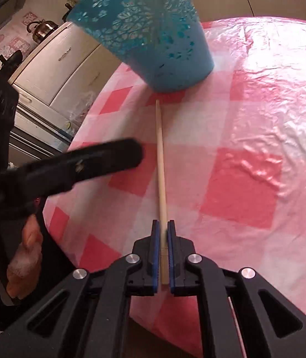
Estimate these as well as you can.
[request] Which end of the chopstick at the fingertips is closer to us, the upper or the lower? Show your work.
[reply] Ends: upper 158,99; lower 165,284
Axis, lower to upper (right, down, forward): [-0.01, -0.89, 0.45]
Result: the lower end
